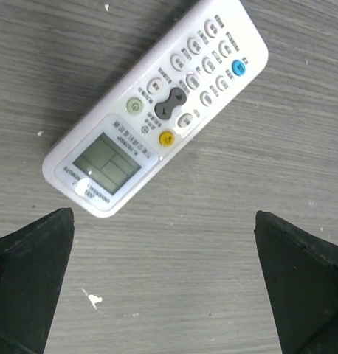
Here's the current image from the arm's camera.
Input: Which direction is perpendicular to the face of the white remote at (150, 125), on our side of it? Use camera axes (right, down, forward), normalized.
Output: (0.30, 0.39, -0.87)
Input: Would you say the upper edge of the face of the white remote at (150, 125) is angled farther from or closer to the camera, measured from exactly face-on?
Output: Closer
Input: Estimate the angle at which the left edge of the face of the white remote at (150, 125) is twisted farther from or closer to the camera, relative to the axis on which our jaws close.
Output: Closer by 17 degrees
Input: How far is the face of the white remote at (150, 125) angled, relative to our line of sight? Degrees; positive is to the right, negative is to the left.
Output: 15
